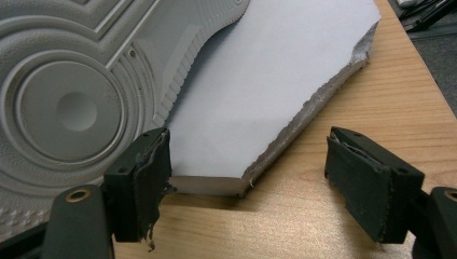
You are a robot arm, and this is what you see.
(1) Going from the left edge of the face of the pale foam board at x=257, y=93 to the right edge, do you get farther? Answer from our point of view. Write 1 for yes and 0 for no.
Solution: 0
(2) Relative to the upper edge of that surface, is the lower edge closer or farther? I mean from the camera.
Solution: Closer.
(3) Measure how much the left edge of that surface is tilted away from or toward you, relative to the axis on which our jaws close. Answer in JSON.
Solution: {"direction": "away", "degrees": 17}
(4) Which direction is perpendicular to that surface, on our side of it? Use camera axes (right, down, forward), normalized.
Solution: (-0.28, -0.62, -0.73)
